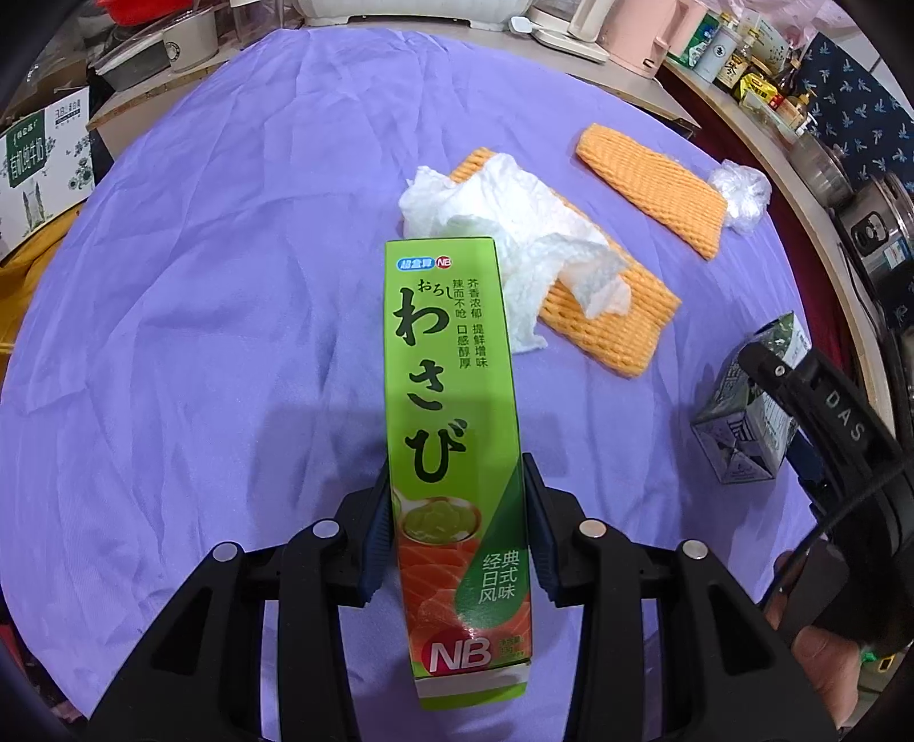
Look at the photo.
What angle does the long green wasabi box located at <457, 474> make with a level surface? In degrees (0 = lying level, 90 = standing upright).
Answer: 0 degrees
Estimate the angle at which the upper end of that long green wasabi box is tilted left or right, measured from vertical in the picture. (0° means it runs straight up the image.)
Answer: 4 degrees left
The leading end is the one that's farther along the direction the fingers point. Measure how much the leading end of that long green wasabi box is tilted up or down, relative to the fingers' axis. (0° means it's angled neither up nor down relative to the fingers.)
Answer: 58 degrees up
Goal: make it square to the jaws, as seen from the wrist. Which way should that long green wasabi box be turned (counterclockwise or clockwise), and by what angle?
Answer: turn it 5 degrees clockwise
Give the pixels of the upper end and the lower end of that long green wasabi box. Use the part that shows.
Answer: <442, 236> and <475, 707>
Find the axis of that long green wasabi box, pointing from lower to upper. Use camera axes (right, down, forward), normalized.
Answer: x=-0.07, y=-0.95, z=0.29
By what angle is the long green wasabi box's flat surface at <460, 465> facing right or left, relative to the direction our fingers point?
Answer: 6 degrees right
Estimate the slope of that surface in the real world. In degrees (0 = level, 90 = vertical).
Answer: 6 degrees
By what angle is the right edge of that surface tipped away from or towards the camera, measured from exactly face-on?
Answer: 6 degrees away
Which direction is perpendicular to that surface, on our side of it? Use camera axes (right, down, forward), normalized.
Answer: x=0.10, y=-0.29, z=-0.95
